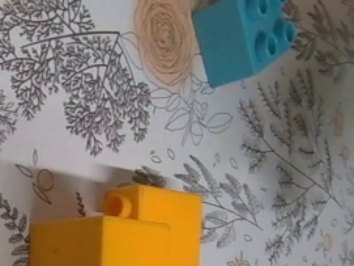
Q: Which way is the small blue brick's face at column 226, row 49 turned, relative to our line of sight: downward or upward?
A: Down
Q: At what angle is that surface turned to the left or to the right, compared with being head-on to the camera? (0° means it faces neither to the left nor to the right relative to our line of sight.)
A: 25° left
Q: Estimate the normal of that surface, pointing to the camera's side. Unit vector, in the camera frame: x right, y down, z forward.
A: (-0.47, 0.34, -0.81)
